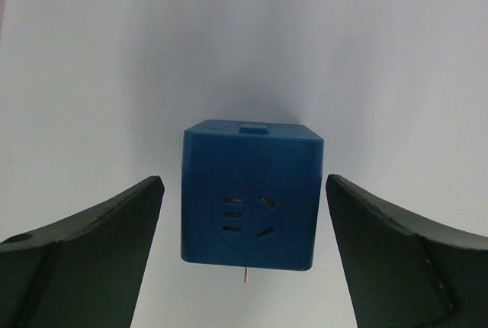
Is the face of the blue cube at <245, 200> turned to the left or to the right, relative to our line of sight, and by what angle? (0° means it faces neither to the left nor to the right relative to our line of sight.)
Left by 3 degrees

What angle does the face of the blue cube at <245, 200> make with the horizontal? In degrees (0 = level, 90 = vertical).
5 degrees

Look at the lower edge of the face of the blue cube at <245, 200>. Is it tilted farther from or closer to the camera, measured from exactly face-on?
Farther

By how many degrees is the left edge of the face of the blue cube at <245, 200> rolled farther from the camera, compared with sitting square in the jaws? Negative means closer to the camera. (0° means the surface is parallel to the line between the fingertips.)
2

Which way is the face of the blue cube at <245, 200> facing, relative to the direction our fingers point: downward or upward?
Up

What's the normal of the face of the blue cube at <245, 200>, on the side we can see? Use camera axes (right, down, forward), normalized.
[-0.05, 0.17, -0.98]

